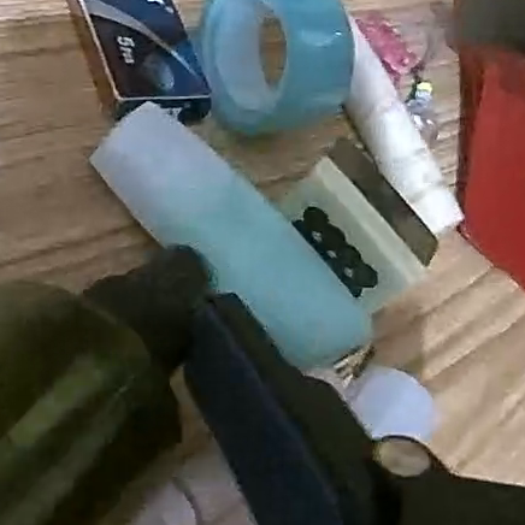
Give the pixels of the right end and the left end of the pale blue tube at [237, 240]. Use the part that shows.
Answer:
[354, 358] and [116, 124]
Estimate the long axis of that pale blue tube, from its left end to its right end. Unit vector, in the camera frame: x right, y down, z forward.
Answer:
[0.71, 0.69, 0.14]
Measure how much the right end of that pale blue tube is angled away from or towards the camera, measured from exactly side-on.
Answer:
Away from the camera by 5 deg
